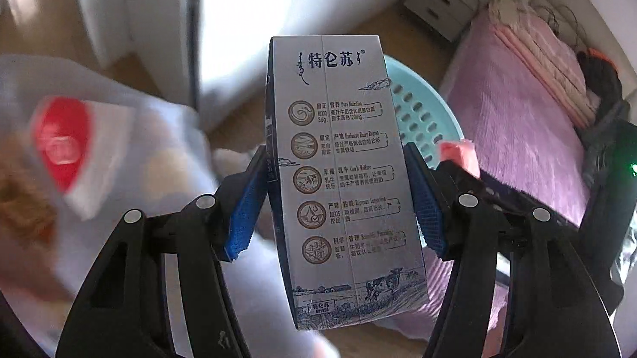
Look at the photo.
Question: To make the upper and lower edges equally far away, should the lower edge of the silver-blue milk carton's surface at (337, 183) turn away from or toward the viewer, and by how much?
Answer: turn it away from the viewer by 2°

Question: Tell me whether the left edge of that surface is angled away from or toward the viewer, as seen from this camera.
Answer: toward the viewer

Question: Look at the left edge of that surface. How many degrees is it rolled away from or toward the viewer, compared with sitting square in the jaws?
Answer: toward the viewer by 9°

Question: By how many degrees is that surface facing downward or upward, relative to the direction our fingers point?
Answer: upward by 39°

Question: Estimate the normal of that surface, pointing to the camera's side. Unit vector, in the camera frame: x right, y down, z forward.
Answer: x=0.10, y=-0.05, z=-0.99

